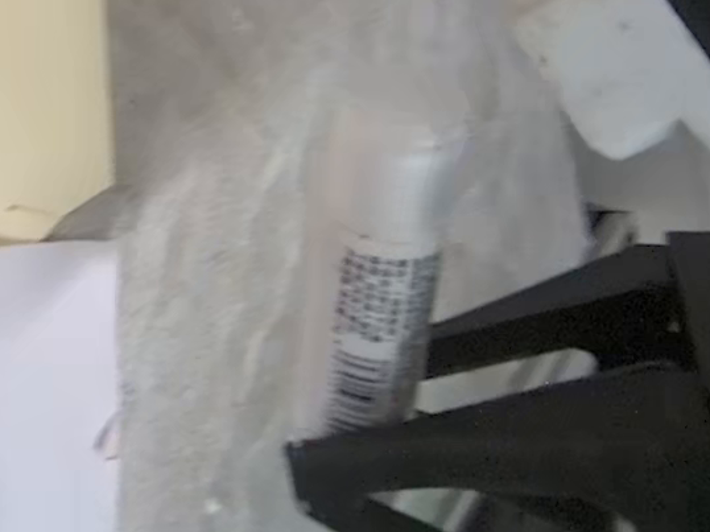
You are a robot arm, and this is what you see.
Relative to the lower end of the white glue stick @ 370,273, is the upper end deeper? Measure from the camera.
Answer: no
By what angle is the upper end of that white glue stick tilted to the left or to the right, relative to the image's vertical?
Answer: right by 8 deg
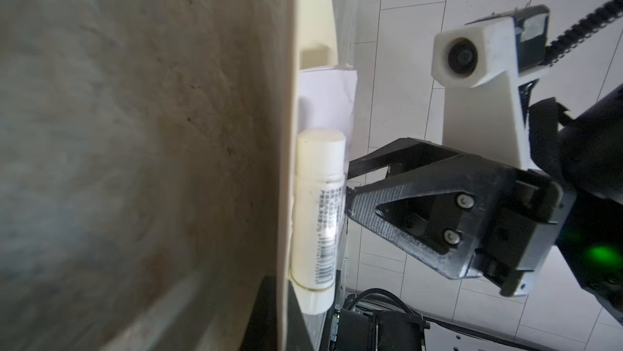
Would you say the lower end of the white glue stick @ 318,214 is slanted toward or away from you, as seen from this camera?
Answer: away
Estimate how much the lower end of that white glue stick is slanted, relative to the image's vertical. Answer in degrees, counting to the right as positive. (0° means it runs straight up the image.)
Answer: -7
